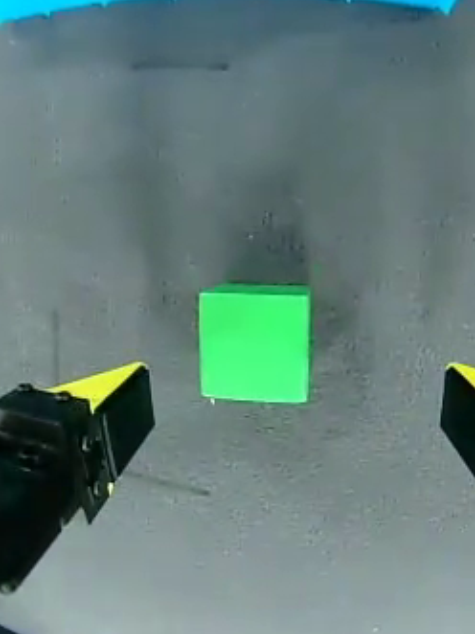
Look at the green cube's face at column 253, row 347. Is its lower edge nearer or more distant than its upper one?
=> More distant
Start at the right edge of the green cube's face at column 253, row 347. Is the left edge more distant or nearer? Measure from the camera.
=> More distant
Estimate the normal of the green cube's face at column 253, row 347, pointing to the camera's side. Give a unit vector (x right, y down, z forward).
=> x=-0.19, y=0.16, z=-0.97
